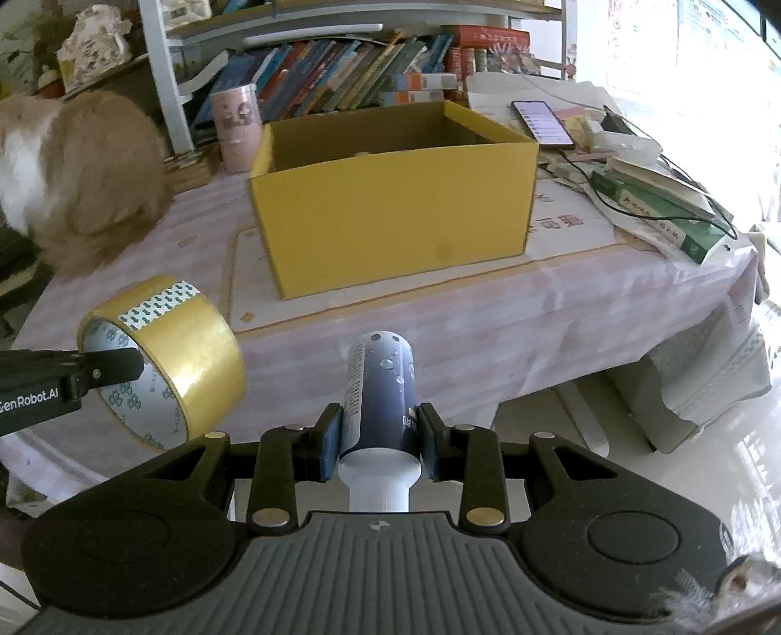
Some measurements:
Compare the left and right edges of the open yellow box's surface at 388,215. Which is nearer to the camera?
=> The left edge
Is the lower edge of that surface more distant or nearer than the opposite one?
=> More distant
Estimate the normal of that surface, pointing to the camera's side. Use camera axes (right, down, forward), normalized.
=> [0.24, 0.66, -0.71]
